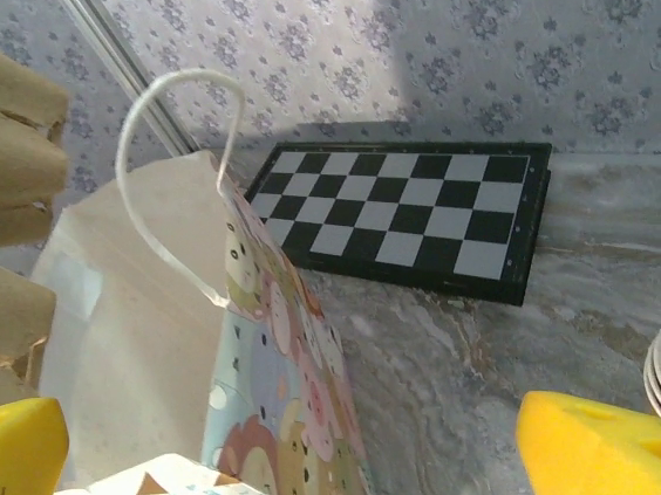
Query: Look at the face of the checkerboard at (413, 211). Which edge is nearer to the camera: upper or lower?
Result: lower
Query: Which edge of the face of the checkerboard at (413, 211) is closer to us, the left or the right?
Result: right
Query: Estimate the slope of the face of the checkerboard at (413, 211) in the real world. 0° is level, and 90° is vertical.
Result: 0°
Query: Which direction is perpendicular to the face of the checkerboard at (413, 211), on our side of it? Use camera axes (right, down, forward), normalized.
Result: (-0.31, -0.60, -0.74)
